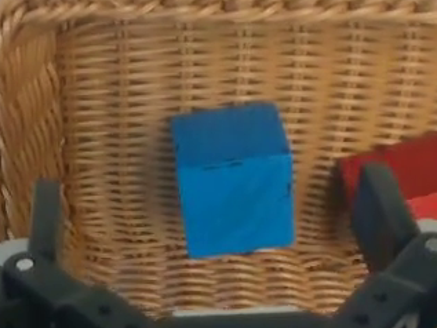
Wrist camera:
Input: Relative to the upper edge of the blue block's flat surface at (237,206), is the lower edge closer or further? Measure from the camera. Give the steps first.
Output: Normal (right, down, forward): x=0.07, y=0.47, z=-0.88
Result: further
